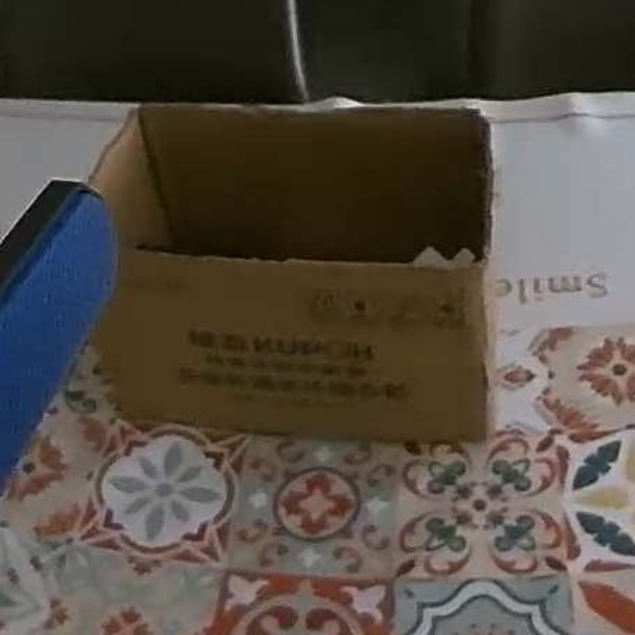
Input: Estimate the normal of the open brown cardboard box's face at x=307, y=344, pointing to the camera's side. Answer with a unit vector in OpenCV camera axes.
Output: x=-0.17, y=0.73, z=-0.66
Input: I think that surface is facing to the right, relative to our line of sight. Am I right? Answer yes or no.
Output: no
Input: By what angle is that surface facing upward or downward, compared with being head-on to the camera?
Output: down by 50°
